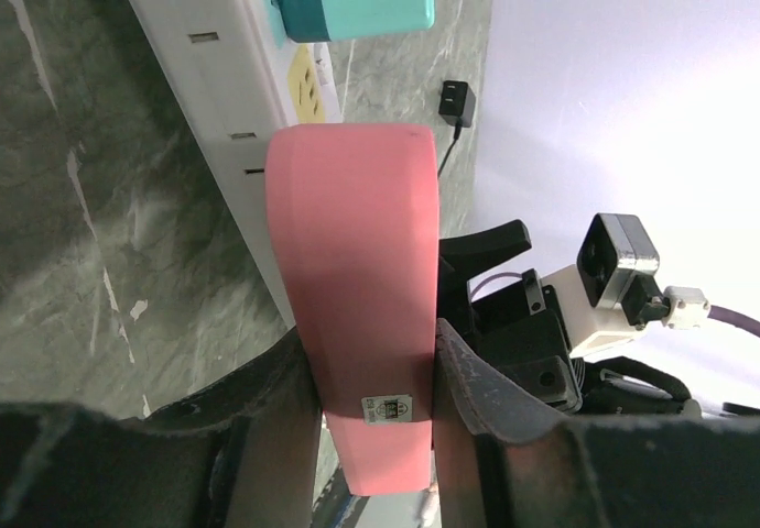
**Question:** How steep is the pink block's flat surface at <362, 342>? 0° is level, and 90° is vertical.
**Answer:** 67 degrees

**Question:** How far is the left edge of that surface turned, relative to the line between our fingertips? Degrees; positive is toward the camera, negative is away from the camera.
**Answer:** 3

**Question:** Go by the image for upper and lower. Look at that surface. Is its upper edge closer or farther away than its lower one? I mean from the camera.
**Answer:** closer

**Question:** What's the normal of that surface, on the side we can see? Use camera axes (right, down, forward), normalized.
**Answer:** x=0.01, y=0.70, z=-0.71

